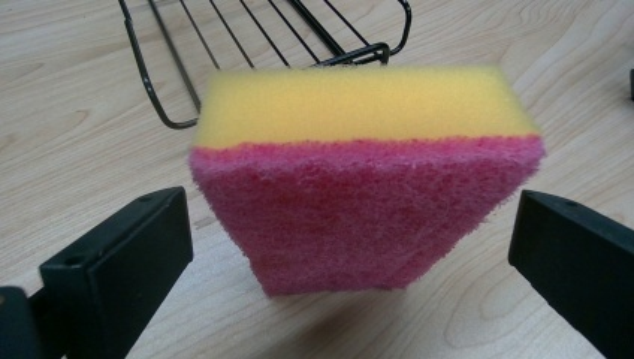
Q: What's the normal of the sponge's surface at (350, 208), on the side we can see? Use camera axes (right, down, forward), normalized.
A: [0.06, 0.86, -0.51]
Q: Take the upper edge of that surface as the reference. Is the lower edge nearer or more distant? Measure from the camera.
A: More distant.
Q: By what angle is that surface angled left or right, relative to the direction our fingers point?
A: 4° right.
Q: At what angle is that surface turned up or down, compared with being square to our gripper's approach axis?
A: 42° down.
